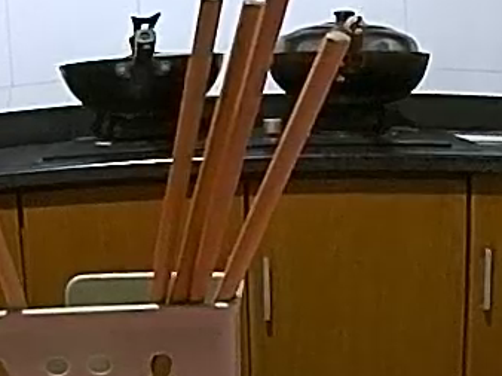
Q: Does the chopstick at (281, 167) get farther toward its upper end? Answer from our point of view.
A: nope
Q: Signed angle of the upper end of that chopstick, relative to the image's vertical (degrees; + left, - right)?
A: -24
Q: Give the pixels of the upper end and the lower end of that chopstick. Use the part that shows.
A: (341, 32) and (222, 303)
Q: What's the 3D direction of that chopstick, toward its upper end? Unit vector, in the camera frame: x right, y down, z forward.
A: x=0.35, y=-0.84, z=-0.42
